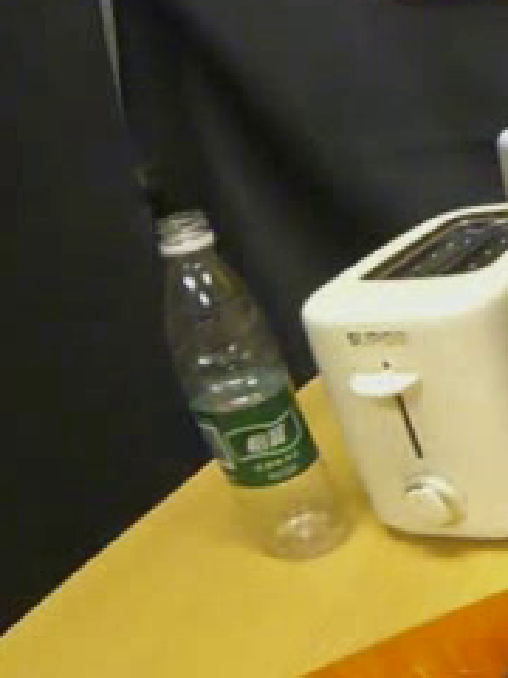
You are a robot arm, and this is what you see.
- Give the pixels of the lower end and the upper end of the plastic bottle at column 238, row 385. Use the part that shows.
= column 319, row 552 and column 177, row 211
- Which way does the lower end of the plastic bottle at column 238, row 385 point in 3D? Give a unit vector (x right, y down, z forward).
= (0.31, 0.93, 0.20)
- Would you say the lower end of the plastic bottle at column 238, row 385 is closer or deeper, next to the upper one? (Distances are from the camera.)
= Deeper
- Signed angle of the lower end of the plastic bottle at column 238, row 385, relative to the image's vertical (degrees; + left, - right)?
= -23
